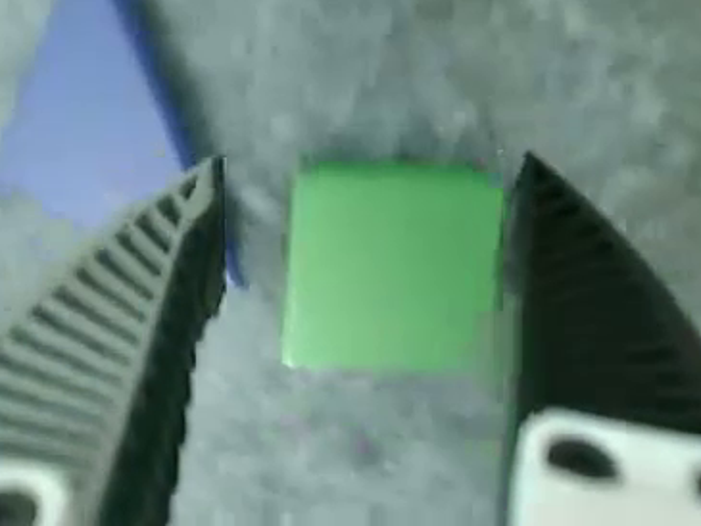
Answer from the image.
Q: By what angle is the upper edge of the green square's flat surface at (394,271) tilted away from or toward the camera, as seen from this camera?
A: 21° toward
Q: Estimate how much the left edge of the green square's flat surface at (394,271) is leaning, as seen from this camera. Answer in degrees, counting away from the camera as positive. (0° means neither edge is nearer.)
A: -4
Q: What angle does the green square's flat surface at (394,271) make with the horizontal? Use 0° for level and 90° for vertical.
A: 3°
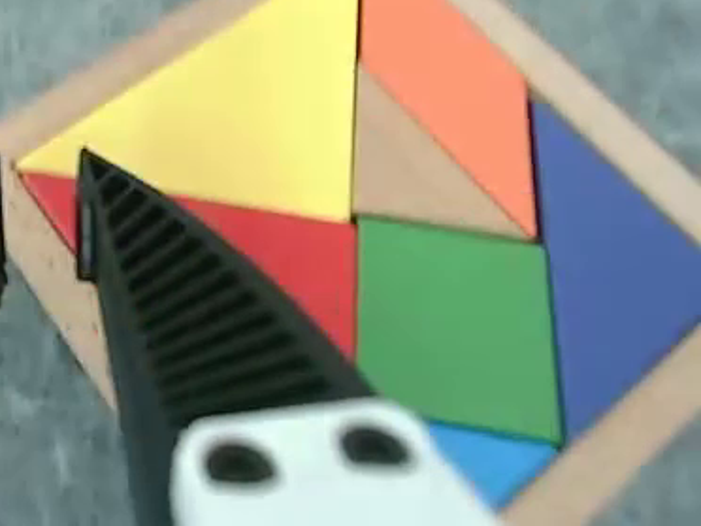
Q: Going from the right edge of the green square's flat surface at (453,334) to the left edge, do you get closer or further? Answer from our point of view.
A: closer
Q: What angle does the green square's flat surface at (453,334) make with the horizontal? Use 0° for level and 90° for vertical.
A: 2°
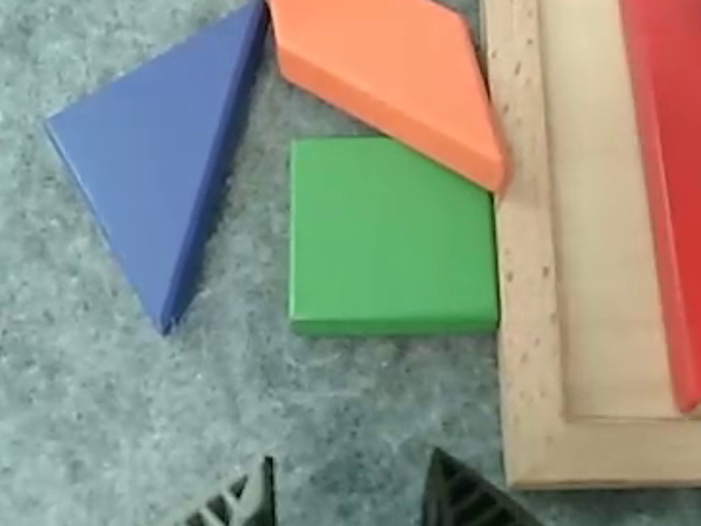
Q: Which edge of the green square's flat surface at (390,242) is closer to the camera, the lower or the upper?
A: lower
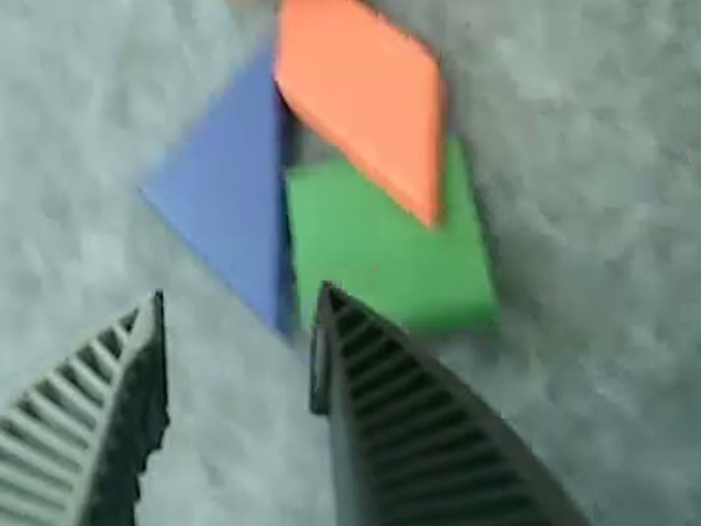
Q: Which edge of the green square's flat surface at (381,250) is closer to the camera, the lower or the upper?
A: lower
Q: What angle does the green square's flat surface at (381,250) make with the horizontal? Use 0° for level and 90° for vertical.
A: 3°
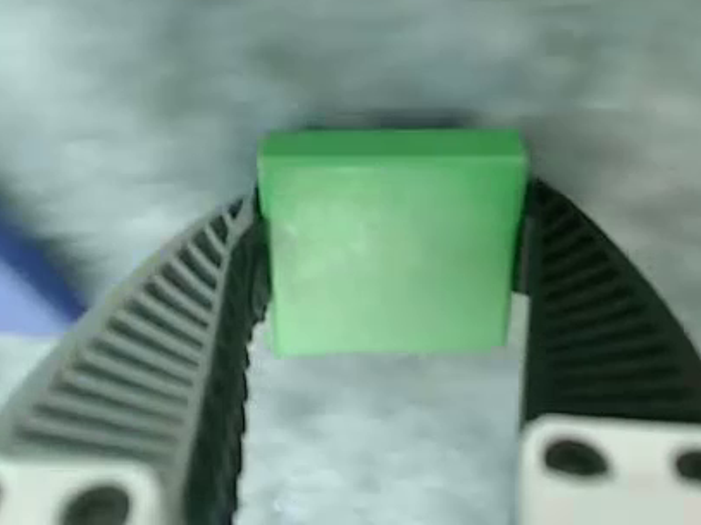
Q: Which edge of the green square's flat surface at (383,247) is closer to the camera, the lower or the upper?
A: upper
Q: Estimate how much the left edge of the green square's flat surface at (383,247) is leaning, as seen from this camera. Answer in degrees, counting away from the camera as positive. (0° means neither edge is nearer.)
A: -2
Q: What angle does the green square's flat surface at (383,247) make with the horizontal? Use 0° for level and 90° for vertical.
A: 3°
